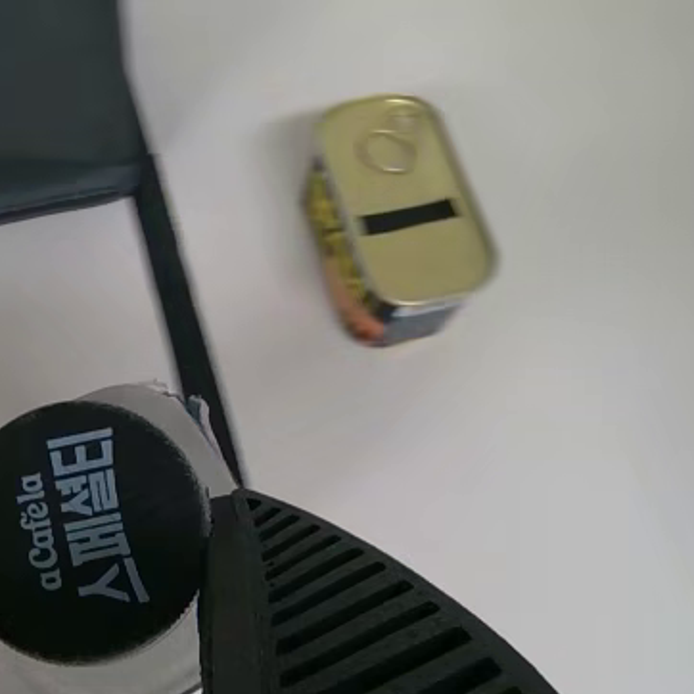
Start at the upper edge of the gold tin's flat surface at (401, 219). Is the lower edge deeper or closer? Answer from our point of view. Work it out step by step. Normal (right, down, forward): (0.19, -0.42, -0.89)
Result: Closer.
